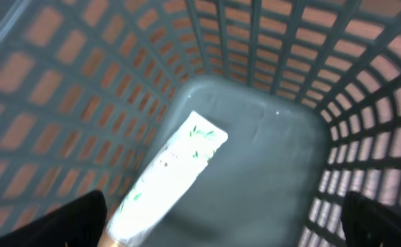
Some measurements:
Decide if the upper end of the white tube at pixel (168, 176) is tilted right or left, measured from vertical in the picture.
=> Right.
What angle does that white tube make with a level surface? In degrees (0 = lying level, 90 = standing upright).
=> 11 degrees.
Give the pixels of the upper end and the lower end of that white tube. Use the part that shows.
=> (211, 121) and (116, 242)
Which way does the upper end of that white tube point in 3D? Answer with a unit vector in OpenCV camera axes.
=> (0.60, -0.75, 0.27)
